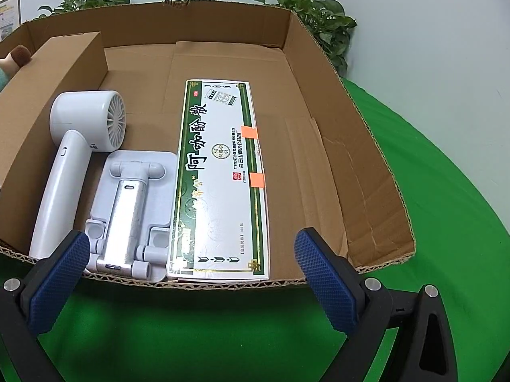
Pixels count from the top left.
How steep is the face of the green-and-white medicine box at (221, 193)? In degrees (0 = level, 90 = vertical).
22 degrees

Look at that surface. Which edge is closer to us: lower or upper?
The lower edge

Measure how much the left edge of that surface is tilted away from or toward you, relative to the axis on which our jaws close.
0 degrees

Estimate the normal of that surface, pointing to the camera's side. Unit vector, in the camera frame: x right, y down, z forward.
x=0.22, y=-0.45, z=-0.86

